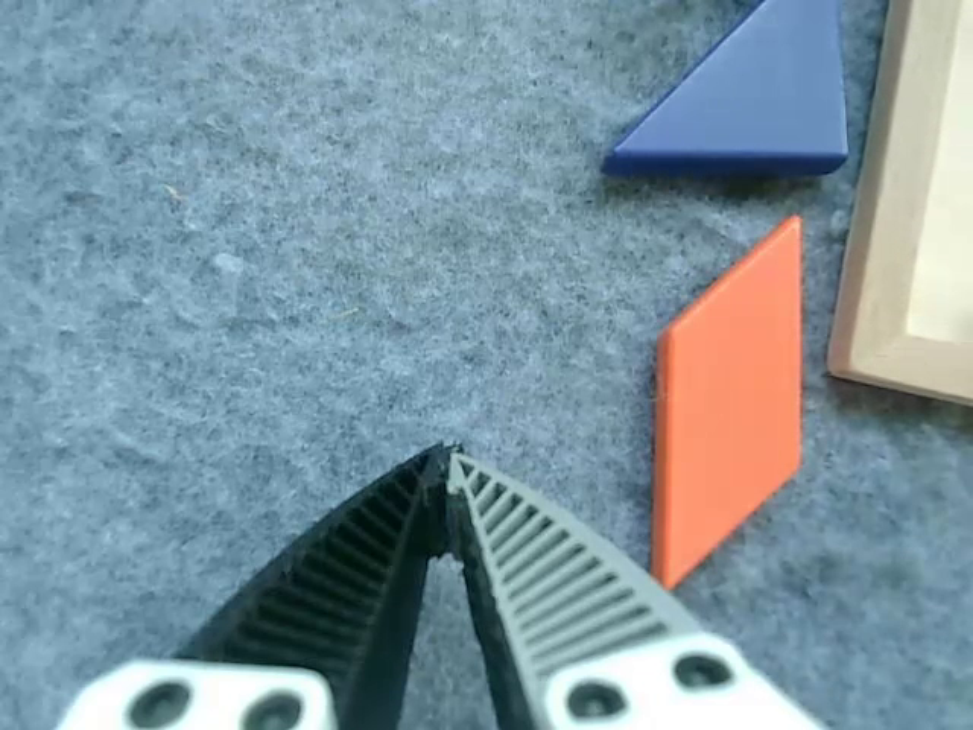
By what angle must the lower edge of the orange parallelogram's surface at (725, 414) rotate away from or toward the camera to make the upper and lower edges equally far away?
0°
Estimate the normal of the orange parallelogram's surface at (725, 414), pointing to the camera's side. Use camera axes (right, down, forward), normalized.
(0.03, -0.07, -1.00)
